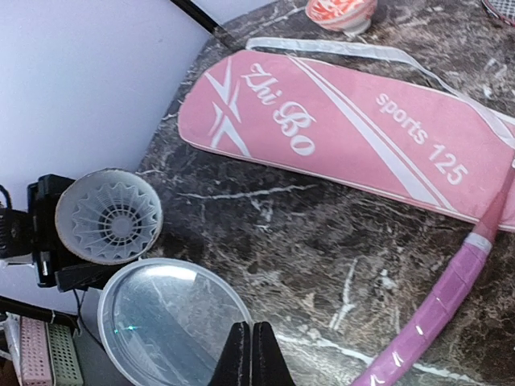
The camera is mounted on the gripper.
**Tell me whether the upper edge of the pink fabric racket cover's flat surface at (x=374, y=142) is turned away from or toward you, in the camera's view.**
Away from me

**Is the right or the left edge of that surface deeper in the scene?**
The left edge

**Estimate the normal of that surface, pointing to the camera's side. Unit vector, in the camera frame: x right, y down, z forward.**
(-0.65, -0.30, -0.69)

